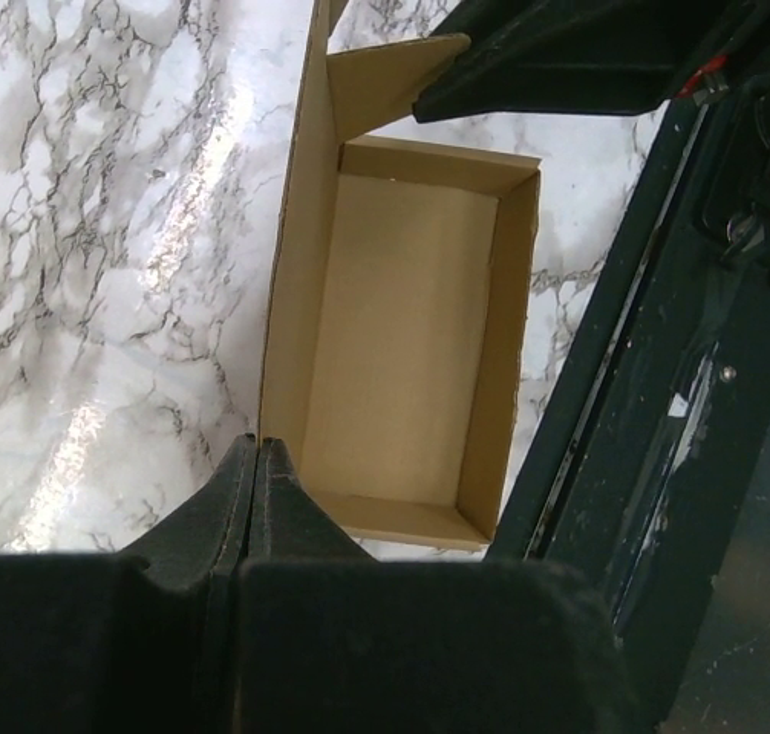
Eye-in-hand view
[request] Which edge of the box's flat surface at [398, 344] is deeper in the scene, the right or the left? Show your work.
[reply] Normal (right, down, forward): x=0.14, y=0.08, z=-0.99
Result: right
